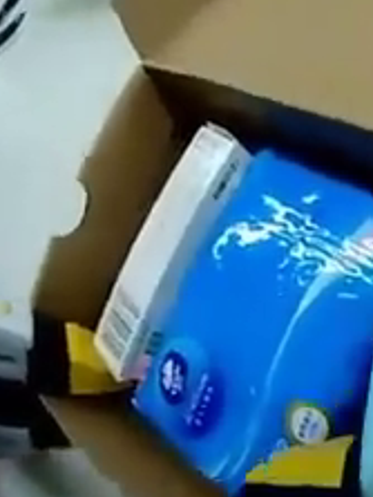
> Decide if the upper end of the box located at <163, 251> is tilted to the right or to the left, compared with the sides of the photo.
Right.
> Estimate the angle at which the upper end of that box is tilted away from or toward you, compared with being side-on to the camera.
5° toward.
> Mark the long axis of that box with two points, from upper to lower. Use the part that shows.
<231, 136> and <109, 373>
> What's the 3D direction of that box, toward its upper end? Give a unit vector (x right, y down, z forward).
x=0.51, y=-0.86, z=-0.06
